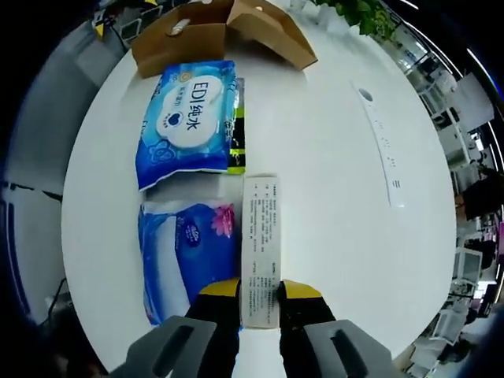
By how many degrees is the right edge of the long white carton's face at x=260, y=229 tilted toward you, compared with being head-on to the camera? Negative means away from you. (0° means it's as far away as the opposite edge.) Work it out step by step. Normal (right, down, forward): (0.01, -0.25, -0.97)
Result: -3
